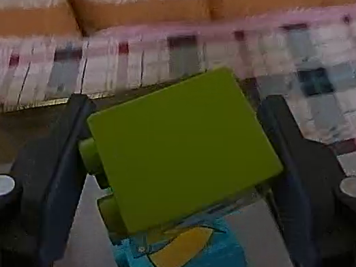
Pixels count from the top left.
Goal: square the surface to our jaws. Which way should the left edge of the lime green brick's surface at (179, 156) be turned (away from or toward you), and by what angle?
Turn it toward me by 1 degree
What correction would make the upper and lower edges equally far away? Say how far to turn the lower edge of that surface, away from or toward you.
Turn it away from me by 22 degrees
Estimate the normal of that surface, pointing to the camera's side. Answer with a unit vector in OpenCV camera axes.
(-0.01, -0.42, -0.91)
